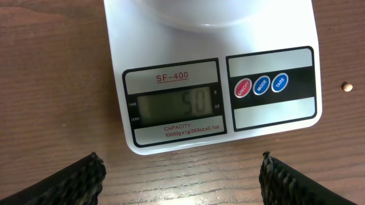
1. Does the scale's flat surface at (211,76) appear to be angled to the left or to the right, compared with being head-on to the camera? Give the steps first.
Normal (right, down, forward): x=0.09, y=0.07, z=-0.99
Result: to the right
